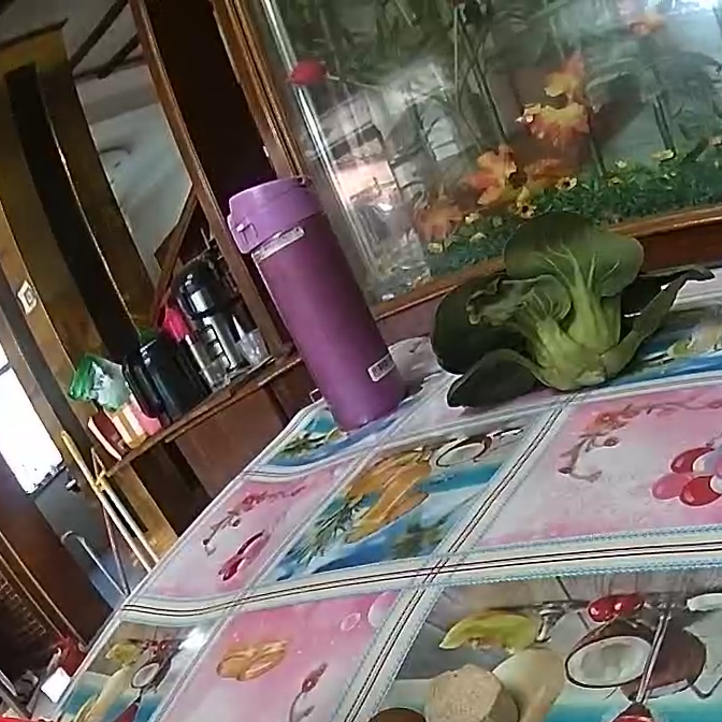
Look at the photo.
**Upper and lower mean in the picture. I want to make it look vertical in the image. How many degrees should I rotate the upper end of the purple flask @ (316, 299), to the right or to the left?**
turn it 27° to the right

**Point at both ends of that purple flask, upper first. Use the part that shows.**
(257, 181) and (380, 418)

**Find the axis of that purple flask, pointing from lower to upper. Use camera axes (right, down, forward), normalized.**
[-0.49, -0.86, -0.15]

